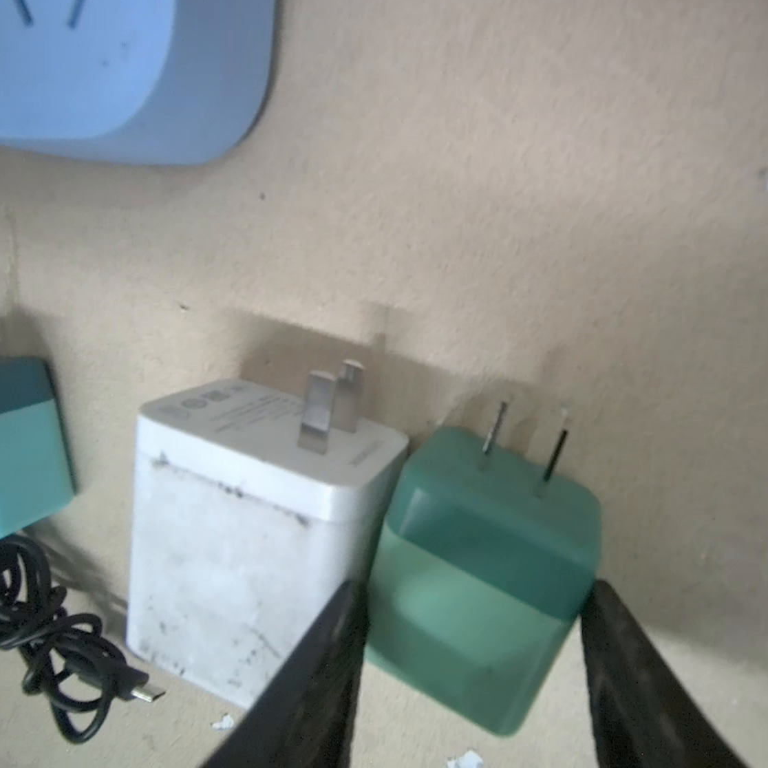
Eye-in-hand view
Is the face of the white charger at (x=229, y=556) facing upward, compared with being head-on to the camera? No
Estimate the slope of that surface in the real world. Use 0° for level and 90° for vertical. 0 degrees
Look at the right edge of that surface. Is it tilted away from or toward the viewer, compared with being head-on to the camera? Toward
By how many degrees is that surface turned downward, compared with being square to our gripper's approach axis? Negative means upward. -17
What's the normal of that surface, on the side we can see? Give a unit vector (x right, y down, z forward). x=-0.41, y=0.23, z=-0.88
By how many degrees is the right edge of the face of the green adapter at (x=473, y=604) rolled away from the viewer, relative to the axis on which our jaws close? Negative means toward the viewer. -10
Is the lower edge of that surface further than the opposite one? Yes
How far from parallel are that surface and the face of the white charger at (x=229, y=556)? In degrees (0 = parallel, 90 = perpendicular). 4 degrees
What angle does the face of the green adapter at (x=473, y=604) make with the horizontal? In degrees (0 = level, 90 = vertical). 5 degrees
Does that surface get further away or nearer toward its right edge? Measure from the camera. Nearer
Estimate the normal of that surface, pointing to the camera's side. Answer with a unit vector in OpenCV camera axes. x=-0.35, y=0.20, z=-0.91
